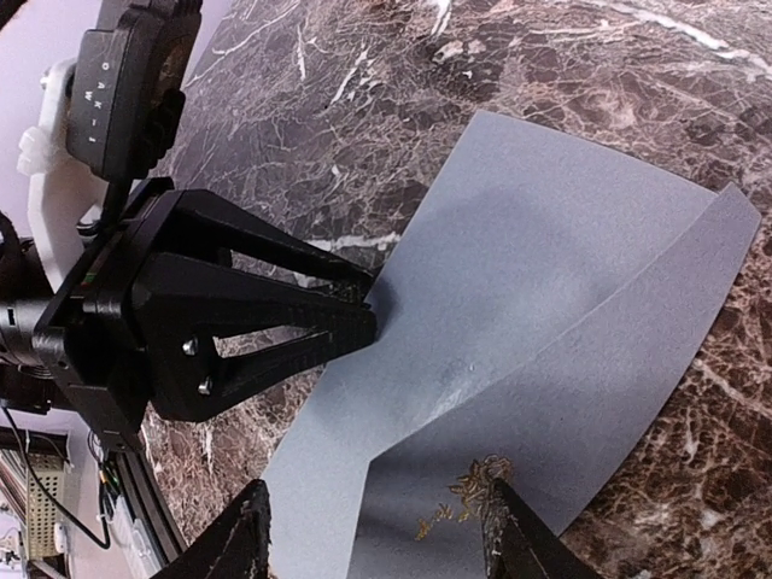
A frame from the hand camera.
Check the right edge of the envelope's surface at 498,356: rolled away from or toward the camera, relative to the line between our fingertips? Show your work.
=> Normal (right, down, forward): (-0.63, -0.25, -0.73)
Line between the fingertips: (1.00, -0.01, 0.02)
Result: Toward the camera
